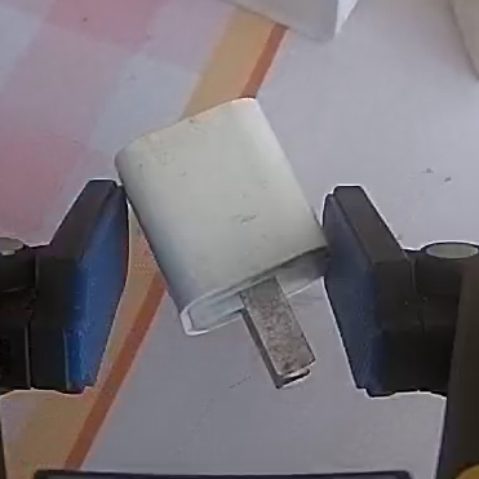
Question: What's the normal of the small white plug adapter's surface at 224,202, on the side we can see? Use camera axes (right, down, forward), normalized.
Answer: [-0.02, -0.26, -0.97]

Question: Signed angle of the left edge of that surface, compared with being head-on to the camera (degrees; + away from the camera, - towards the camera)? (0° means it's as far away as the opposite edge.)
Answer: 2

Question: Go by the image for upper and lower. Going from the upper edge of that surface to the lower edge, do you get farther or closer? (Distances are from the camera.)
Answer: closer

